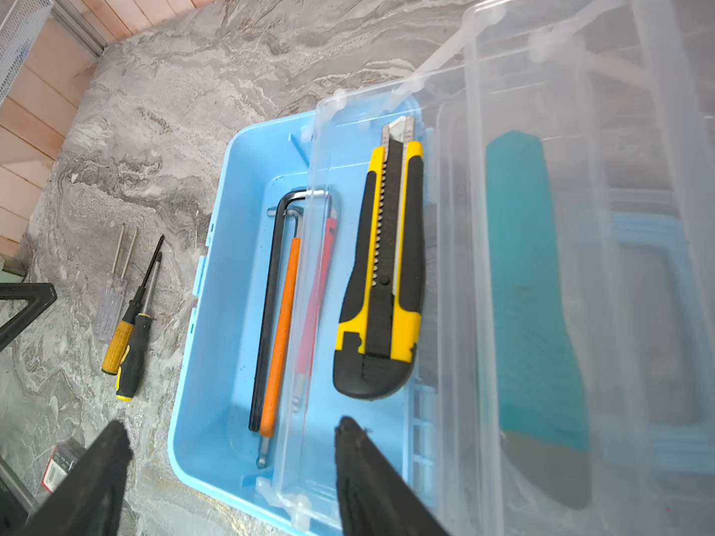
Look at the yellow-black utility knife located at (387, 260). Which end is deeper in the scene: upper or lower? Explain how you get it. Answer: Ends: lower (372, 403); upper (401, 117)
Axis, upper to lower (right, down, forward): x=-0.13, y=0.94, z=-0.33
Result: Upper
